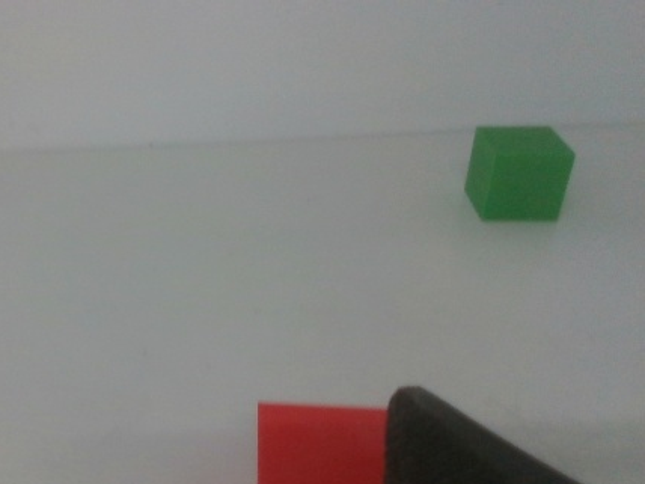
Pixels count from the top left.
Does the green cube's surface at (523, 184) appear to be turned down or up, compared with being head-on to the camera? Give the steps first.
Normal (right, down, forward): x=0.01, y=0.49, z=-0.87
Result: down
